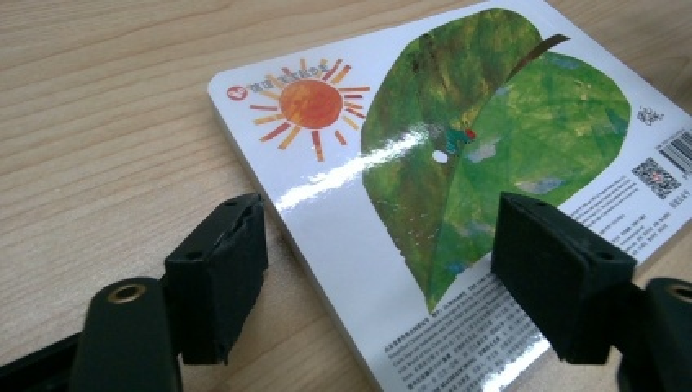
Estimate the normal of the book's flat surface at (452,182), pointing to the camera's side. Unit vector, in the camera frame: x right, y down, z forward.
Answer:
x=0.15, y=-0.47, z=-0.87
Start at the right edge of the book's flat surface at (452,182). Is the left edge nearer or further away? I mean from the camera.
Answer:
nearer
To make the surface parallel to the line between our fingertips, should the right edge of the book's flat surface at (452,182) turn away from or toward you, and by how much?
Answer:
turn it 9° toward me
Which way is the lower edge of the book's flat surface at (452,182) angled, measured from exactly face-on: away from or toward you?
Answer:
toward
